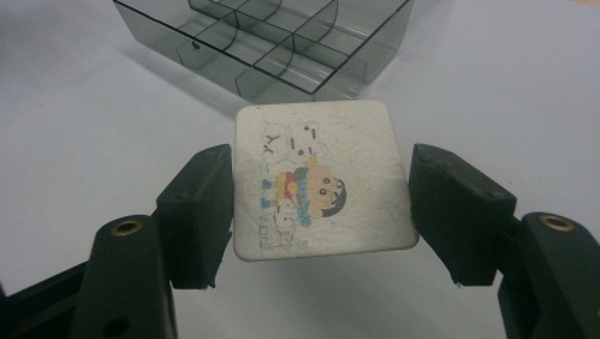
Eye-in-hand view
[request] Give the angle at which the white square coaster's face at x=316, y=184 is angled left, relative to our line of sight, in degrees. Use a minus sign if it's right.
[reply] -4
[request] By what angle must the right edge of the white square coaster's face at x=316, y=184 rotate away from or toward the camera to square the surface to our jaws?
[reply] 0 degrees
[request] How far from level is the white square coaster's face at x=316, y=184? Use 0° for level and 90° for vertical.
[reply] 12 degrees
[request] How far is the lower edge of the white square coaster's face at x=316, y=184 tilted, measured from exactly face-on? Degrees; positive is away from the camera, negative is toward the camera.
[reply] -19
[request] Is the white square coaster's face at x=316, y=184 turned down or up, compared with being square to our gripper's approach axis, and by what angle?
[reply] Up by 39 degrees
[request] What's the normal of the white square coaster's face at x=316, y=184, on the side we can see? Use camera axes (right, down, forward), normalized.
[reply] (0.01, -0.37, -0.93)
